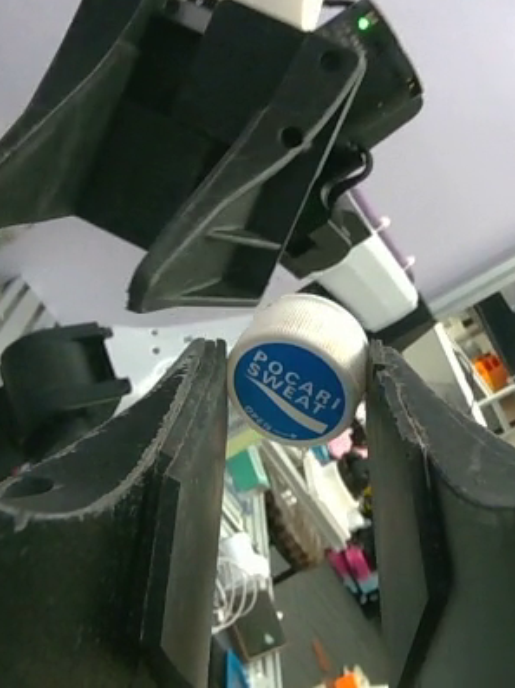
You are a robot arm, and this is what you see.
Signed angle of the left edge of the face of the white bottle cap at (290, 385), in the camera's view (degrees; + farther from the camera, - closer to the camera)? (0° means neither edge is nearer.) 18
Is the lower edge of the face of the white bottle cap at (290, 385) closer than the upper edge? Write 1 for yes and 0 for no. 0
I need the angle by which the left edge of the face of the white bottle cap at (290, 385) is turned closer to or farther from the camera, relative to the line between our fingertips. 15° farther from the camera
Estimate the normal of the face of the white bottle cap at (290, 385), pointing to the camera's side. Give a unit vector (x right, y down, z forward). x=-0.32, y=0.42, z=-0.85
